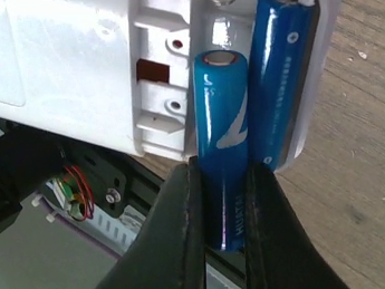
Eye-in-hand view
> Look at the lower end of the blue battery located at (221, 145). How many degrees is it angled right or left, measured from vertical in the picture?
4° right
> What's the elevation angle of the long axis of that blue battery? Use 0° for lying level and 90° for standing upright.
1°
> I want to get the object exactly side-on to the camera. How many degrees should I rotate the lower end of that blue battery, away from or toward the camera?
turn it 36° toward the camera
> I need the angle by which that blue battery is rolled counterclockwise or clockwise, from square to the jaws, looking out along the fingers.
2° counterclockwise
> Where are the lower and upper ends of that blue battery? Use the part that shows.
(228, 250) and (215, 50)
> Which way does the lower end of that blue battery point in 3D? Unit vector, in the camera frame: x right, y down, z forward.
x=0.08, y=0.83, z=0.55
